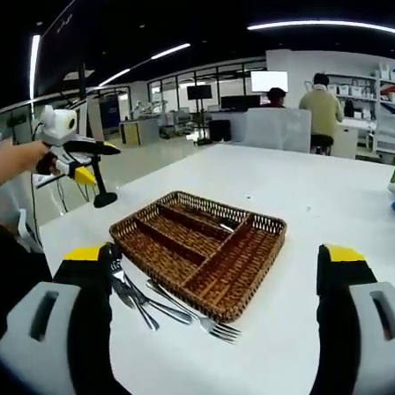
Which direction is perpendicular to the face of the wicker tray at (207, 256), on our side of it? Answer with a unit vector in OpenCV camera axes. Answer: (-0.11, -0.86, -0.49)
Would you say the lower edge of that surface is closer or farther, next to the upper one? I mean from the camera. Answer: closer
